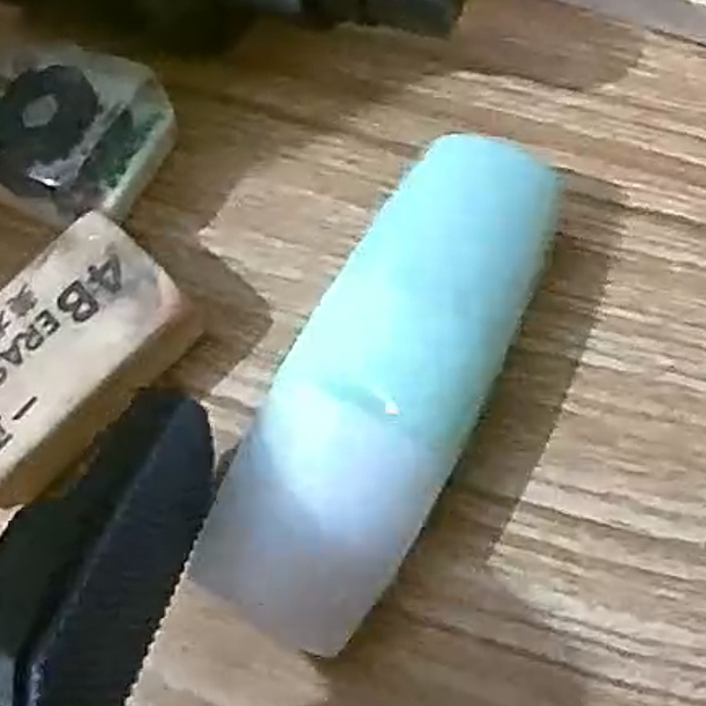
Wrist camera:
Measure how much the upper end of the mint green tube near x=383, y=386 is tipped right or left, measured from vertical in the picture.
28 degrees right
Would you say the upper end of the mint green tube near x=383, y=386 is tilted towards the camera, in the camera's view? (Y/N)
N
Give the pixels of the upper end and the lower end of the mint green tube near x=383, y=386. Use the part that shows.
x=511, y=143 and x=257, y=627
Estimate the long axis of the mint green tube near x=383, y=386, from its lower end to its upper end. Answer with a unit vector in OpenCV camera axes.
x=0.46, y=-0.84, z=0.30
